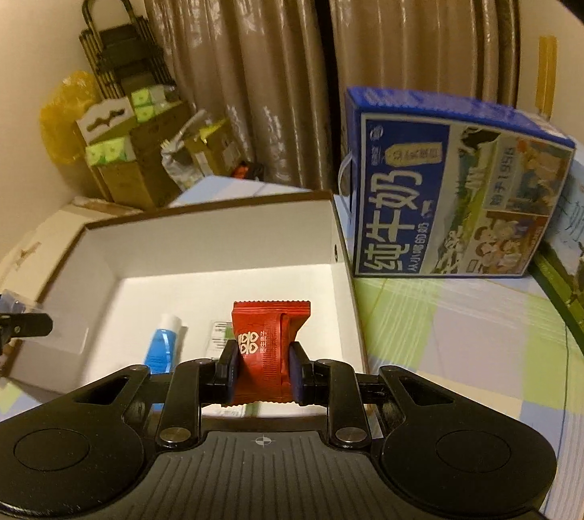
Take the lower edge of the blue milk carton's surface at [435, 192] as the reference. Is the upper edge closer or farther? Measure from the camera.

closer

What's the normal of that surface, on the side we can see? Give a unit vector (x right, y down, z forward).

x=-0.09, y=0.70, z=-0.71

